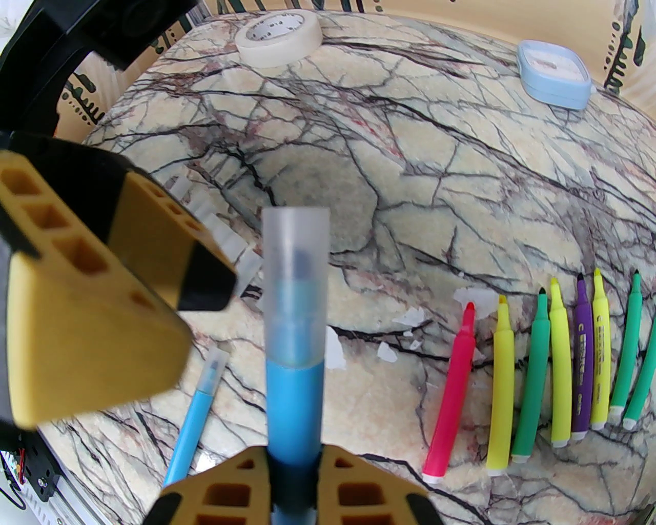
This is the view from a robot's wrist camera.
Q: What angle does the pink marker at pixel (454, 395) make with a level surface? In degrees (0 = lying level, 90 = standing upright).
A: 0°
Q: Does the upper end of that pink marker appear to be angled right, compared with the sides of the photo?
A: yep
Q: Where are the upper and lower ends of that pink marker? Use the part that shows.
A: (470, 302) and (429, 484)
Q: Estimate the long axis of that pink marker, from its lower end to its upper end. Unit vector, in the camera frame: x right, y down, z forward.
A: x=0.24, y=-0.91, z=0.35
